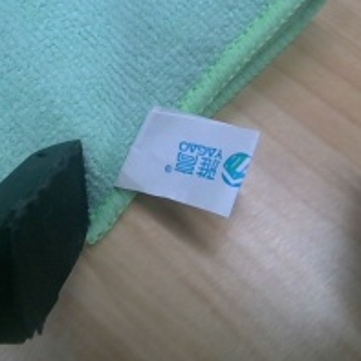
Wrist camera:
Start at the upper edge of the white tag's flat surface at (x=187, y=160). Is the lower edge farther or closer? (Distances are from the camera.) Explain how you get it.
Normal (right, down, forward): x=-0.25, y=-0.18, z=-0.95
Result: closer

